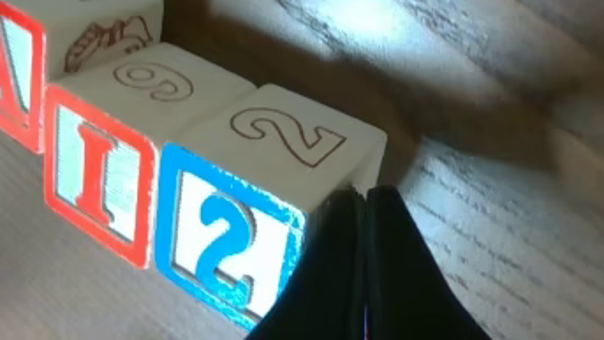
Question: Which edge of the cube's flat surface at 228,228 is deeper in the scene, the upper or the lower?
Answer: lower

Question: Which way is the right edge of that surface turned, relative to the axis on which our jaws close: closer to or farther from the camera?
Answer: closer

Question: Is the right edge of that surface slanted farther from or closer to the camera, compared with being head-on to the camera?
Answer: closer

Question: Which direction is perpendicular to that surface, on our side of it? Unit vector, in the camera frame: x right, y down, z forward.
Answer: (-0.52, 0.41, -0.75)

